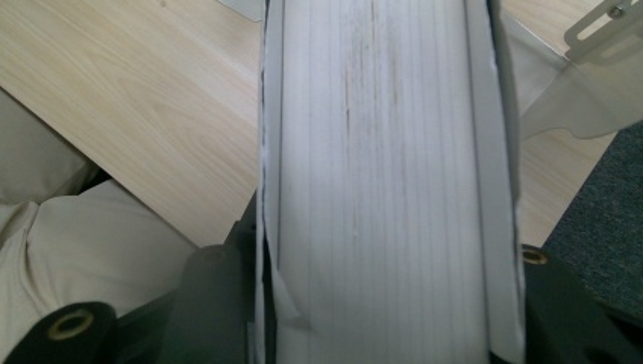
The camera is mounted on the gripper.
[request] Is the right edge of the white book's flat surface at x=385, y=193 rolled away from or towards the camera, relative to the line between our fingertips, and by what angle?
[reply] Towards by 4°
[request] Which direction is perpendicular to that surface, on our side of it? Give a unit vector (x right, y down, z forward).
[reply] (-0.07, -0.11, -0.99)
